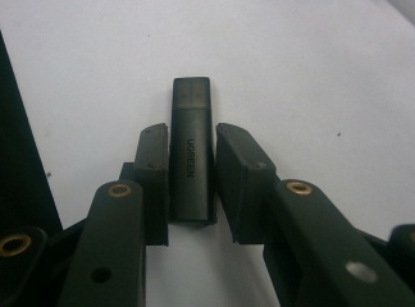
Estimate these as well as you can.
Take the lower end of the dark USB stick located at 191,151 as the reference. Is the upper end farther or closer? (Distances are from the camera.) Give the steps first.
Ends: upper 190,77; lower 192,224
Axis, lower to upper (right, down, forward): (-0.03, -0.94, 0.33)
Result: Farther.
